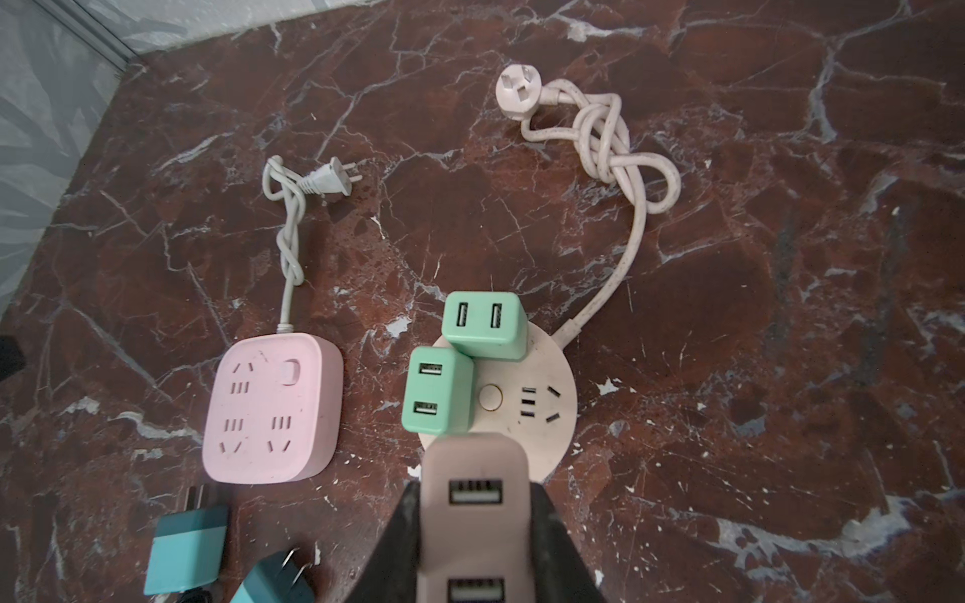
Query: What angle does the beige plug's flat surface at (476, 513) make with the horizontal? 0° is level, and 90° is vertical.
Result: 16 deg
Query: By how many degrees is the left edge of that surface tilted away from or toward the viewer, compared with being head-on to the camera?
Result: 1 deg toward
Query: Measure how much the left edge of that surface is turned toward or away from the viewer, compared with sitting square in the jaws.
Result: 0 deg
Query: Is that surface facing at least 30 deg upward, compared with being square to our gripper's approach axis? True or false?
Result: true
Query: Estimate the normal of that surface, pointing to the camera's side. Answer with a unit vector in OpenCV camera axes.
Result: (0.04, -0.28, -0.96)
